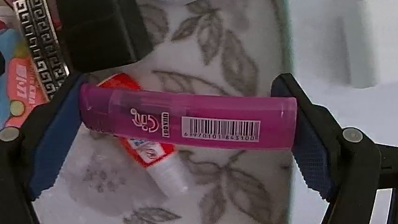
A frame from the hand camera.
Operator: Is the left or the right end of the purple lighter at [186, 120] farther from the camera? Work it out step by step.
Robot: Ends: right [295, 128]; left [78, 101]
Axis, left to right (right, down, forward): (0.98, 0.11, -0.14)
Result: The left end.
